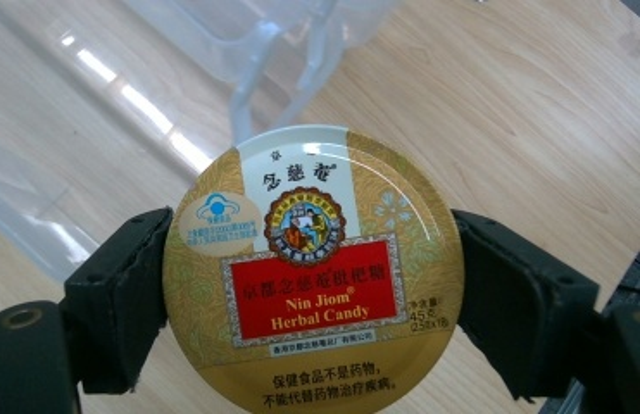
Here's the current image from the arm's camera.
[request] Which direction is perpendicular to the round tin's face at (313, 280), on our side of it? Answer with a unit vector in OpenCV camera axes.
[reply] [0.12, 0.02, -0.99]
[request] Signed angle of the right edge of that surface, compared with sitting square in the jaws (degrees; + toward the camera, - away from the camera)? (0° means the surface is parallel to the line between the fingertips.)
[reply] 0
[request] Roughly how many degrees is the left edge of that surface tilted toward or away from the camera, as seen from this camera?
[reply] 6° toward the camera
